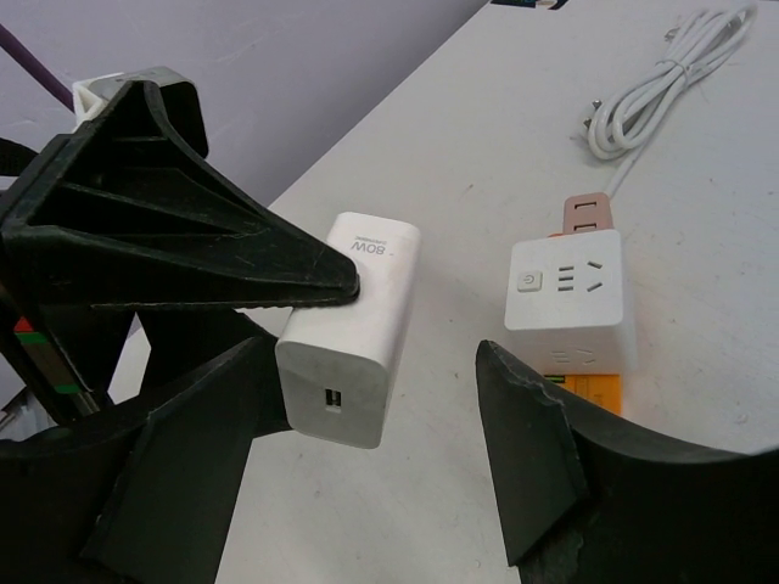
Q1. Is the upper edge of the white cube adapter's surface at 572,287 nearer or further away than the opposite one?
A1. Further away.

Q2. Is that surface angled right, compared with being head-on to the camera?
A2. No.

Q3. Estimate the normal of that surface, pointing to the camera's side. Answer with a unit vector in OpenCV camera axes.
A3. x=-0.46, y=-0.53, z=-0.71

